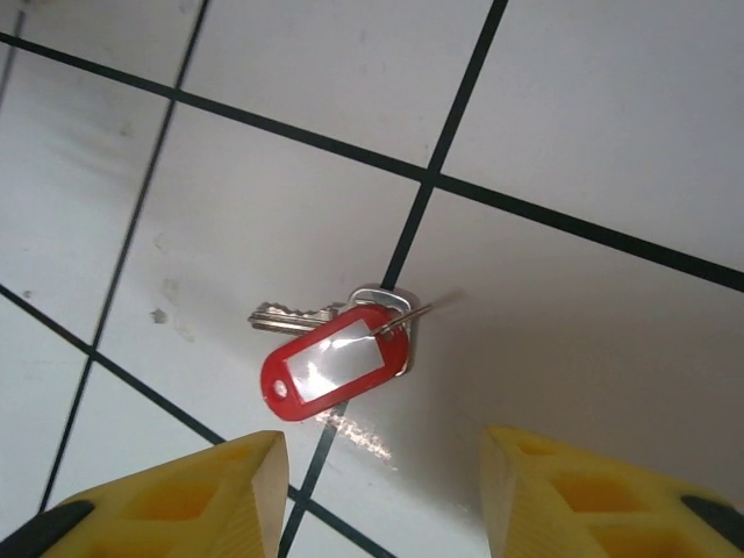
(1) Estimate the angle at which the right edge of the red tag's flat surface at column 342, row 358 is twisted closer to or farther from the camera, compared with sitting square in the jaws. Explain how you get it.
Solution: Normal (right, down, forward): x=-0.40, y=-0.05, z=-0.91
Line between the fingertips: x=1.00, y=-0.02, z=-0.01
Result: 23 degrees closer to the camera.
